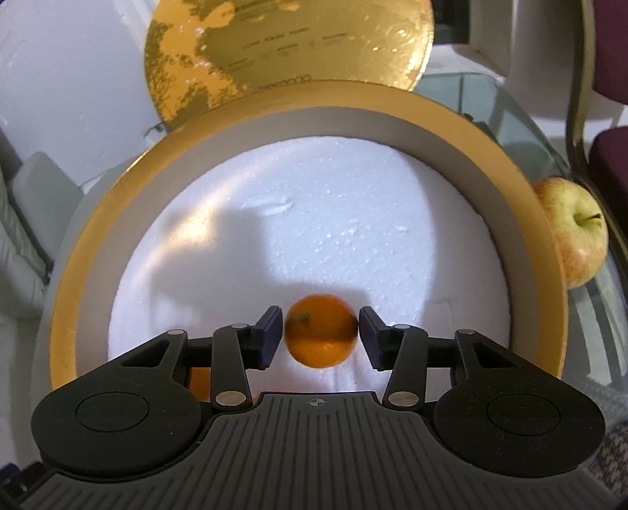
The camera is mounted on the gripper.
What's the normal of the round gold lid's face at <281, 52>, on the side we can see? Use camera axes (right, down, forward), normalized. x=-0.14, y=0.36, z=-0.92
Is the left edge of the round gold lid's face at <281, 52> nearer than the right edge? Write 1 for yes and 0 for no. 0
